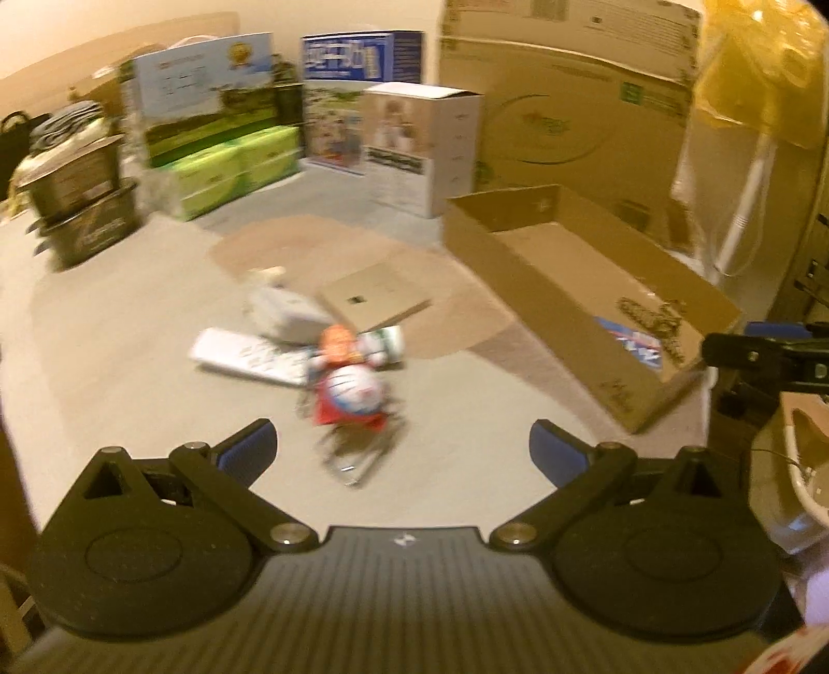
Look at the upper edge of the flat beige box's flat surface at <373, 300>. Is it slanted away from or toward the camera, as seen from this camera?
Away from the camera.
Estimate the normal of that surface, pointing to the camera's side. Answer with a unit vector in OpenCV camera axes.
(0.05, -0.72, -0.69)
